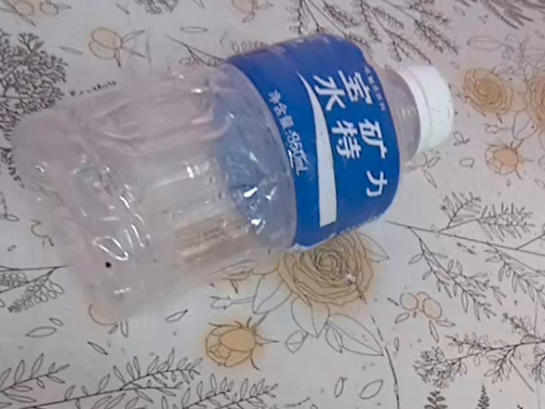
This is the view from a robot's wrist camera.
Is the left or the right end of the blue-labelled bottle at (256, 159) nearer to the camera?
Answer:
Left.
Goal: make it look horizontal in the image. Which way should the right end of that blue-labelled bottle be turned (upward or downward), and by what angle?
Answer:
Turn it down by 22°.
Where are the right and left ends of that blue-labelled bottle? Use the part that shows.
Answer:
(447, 83) and (52, 240)
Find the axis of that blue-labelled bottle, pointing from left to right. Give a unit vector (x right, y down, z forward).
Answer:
x=0.82, y=-0.36, z=0.44
